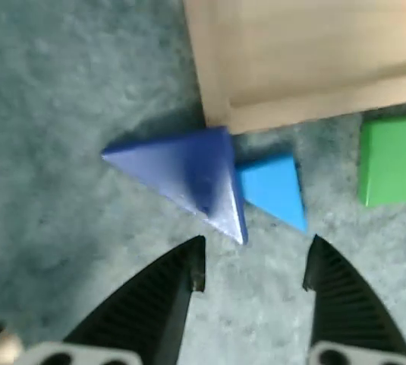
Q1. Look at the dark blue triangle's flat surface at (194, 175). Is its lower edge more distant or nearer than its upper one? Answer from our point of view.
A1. More distant.

